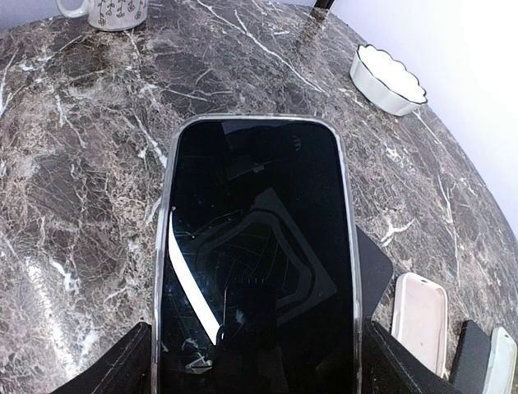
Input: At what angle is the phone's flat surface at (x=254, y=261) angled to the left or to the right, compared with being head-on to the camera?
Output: 0°
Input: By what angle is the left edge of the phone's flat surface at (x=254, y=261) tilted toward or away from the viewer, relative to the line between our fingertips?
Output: 1° toward the viewer
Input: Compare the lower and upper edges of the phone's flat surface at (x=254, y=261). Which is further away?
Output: the upper edge
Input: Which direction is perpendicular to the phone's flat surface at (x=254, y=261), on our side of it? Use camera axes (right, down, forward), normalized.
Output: [0.01, -0.40, -0.92]
